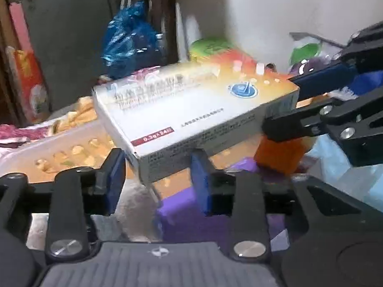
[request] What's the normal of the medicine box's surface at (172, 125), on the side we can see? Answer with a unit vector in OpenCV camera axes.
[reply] x=0.11, y=-0.76, z=-0.64
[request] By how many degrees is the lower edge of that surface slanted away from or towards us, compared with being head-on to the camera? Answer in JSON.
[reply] {"direction": "towards", "degrees": 53}
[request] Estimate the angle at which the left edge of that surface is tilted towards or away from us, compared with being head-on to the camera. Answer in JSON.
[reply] {"direction": "towards", "degrees": 7}
